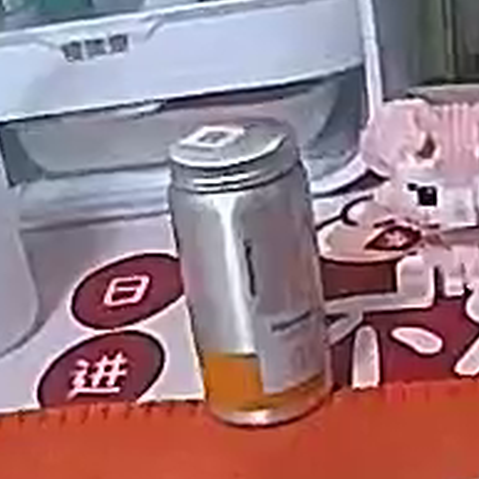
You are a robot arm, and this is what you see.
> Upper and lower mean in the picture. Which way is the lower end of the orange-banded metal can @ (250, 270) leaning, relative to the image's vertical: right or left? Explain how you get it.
Ends: lower (276, 424); upper (225, 118)
Result: right
